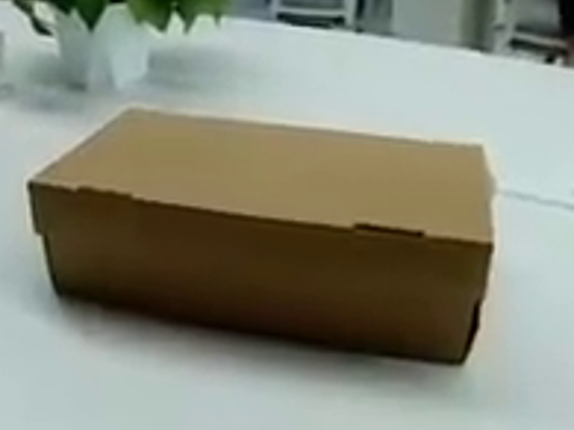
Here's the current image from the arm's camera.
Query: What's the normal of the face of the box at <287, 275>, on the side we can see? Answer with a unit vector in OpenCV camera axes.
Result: (-0.23, 0.48, -0.84)
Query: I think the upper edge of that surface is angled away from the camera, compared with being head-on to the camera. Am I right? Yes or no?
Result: no
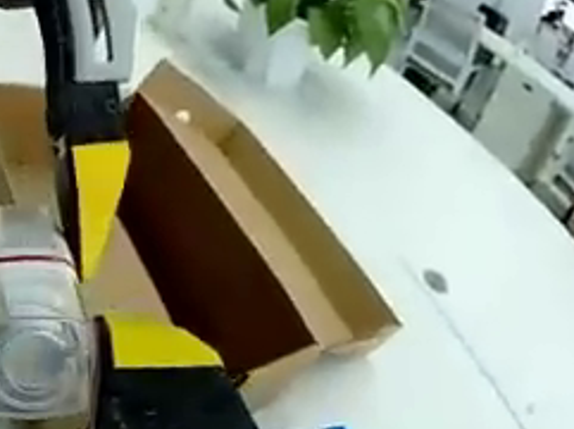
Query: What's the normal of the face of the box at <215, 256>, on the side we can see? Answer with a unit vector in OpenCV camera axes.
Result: (-0.61, 0.00, -0.79)
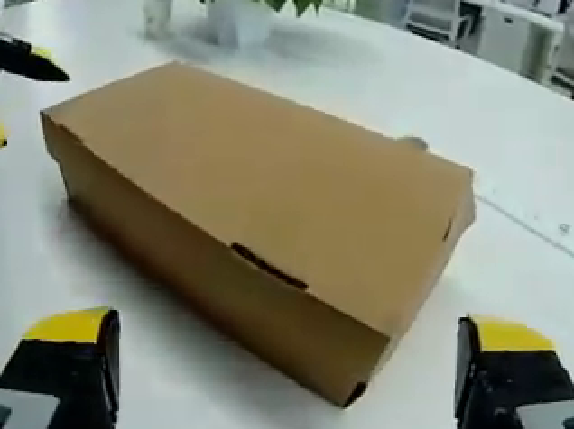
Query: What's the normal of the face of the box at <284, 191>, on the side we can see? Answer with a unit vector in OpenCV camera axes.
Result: (0.09, -0.75, -0.65)
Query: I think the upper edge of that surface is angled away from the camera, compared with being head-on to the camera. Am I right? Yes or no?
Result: yes
